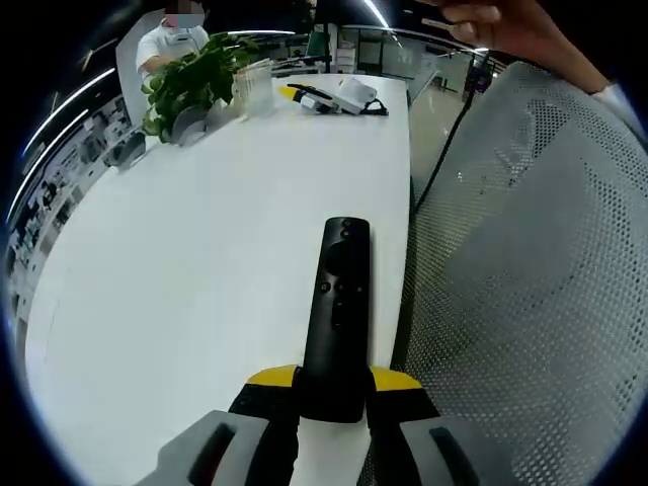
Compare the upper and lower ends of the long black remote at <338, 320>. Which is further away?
Upper.
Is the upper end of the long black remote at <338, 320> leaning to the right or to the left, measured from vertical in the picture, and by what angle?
8° right.
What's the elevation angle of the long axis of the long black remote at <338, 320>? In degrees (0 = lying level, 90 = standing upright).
2°.
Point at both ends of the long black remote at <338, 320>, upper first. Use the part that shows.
<351, 217> and <324, 421>
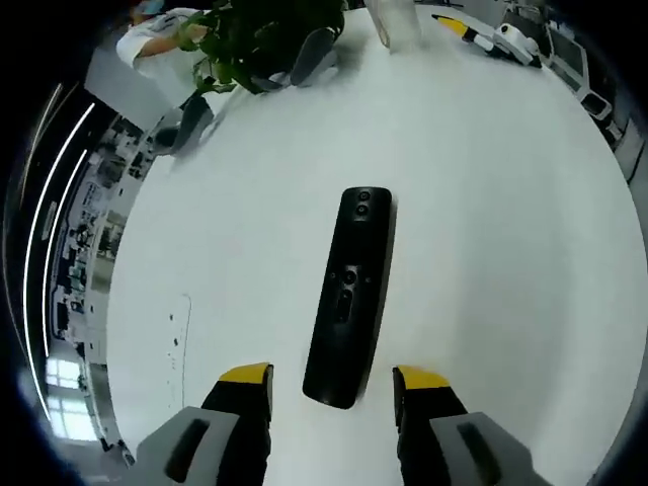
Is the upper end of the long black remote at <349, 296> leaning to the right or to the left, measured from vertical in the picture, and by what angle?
10° right.
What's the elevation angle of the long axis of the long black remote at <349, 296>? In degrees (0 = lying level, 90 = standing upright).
0°.
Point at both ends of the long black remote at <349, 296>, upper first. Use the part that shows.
<367, 185> and <328, 405>
